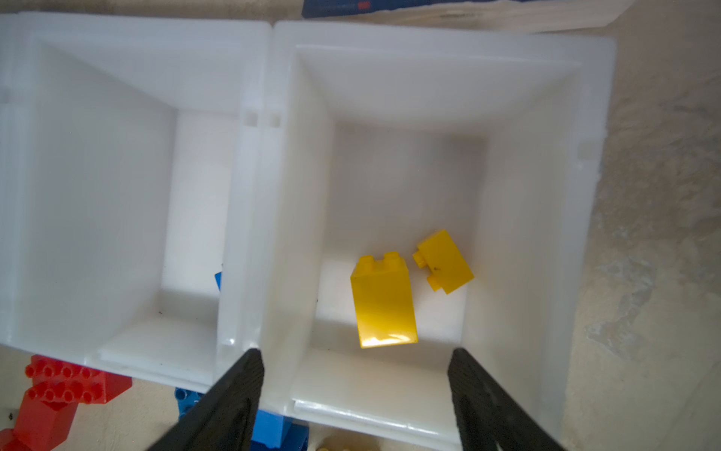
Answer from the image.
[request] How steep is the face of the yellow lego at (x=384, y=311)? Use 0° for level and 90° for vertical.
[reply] 2 degrees.
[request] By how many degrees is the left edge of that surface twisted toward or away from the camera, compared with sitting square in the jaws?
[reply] 6 degrees away.
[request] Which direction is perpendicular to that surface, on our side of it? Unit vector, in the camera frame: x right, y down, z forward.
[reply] x=-0.08, y=0.01, z=-1.00
